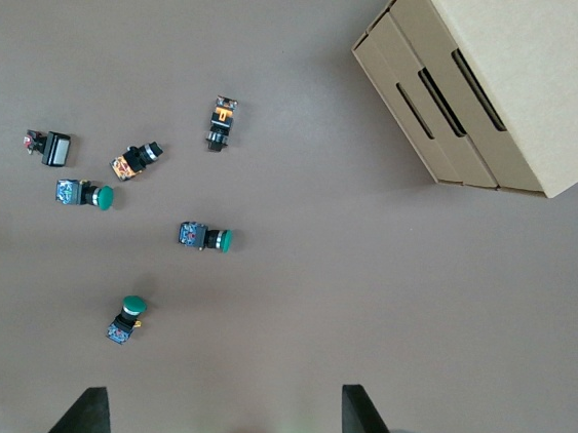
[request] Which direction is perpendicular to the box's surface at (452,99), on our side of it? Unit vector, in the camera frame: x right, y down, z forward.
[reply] [-0.81, 0.59, 0.02]
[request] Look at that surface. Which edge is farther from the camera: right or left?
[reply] Left
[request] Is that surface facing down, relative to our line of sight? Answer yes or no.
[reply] Yes
